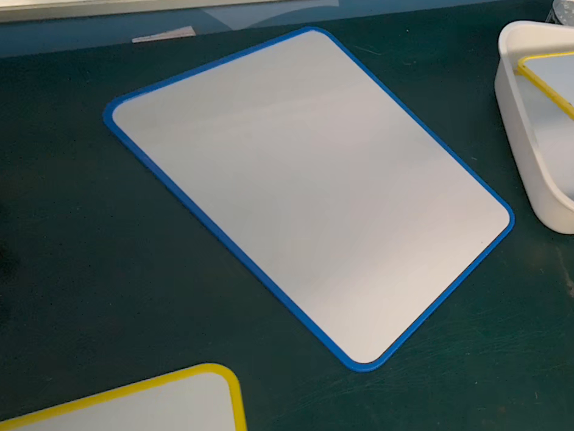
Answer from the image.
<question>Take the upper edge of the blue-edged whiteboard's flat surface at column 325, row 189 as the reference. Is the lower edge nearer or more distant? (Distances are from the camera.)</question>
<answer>nearer</answer>
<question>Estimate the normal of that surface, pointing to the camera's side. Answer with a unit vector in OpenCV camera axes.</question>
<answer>(-0.11, -0.45, -0.88)</answer>
